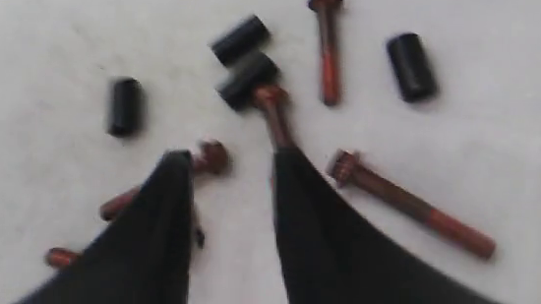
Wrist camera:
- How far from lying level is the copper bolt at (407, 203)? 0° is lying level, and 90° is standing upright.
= 2°
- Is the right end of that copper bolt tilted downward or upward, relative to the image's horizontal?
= down
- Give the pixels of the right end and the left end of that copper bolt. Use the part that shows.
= (493, 252) and (332, 159)
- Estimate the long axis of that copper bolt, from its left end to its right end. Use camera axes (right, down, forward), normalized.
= (0.81, 0.48, -0.34)
